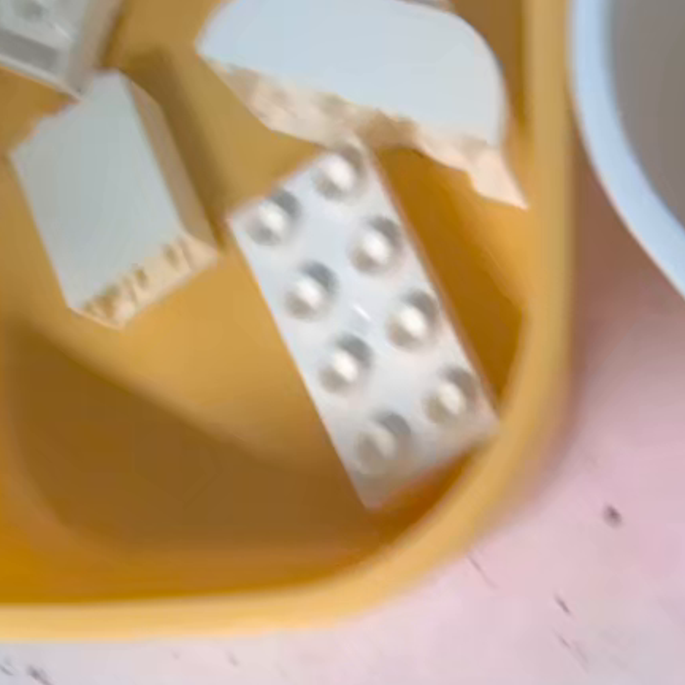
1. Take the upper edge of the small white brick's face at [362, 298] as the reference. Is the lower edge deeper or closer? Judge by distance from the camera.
closer
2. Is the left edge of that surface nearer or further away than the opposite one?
further away
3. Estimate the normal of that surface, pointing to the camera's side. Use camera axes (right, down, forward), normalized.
(-0.46, -0.26, -0.85)
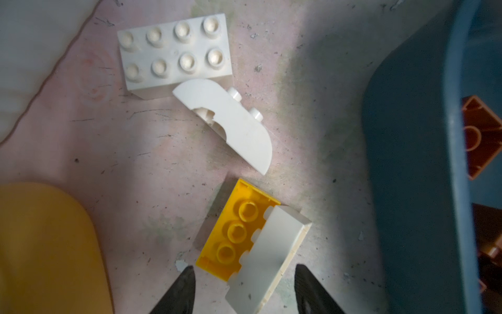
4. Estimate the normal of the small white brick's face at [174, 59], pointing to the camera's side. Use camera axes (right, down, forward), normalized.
(0.02, 0.01, -1.00)
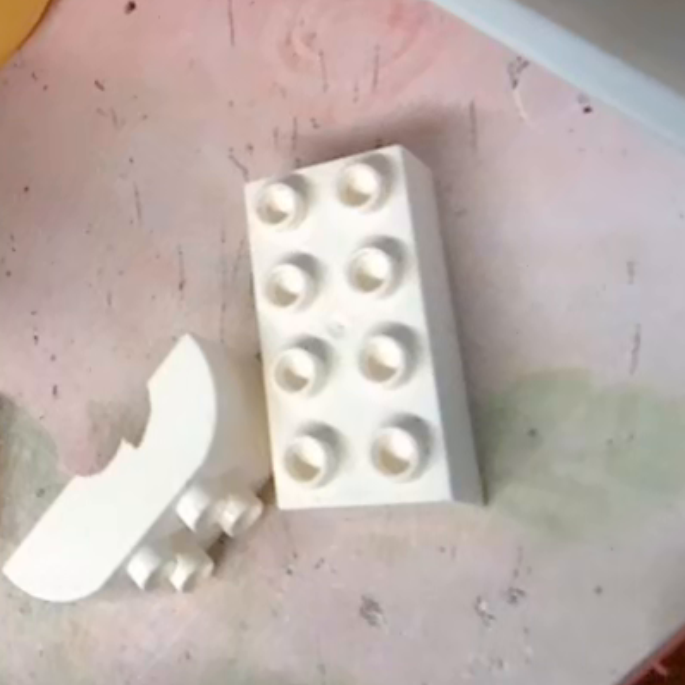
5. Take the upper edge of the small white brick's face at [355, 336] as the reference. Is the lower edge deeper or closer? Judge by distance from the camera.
closer
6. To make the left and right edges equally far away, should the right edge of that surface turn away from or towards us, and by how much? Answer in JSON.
{"turn": "away", "degrees": 17}
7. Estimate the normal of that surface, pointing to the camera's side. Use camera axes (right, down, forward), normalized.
(-0.29, -0.17, -0.94)
